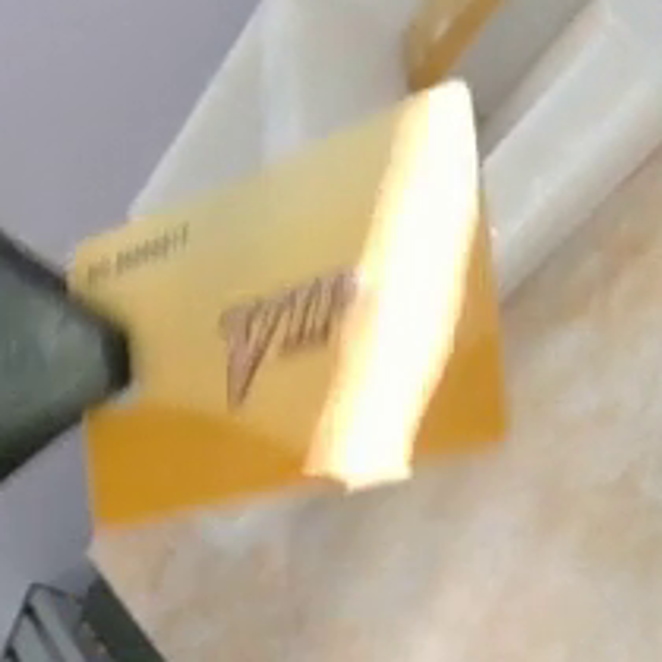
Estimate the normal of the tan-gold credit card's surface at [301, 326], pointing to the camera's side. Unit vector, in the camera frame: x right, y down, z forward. [-0.58, -0.20, -0.79]
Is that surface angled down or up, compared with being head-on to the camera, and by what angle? up by 15°
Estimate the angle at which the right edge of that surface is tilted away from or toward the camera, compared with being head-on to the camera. toward the camera by 38°
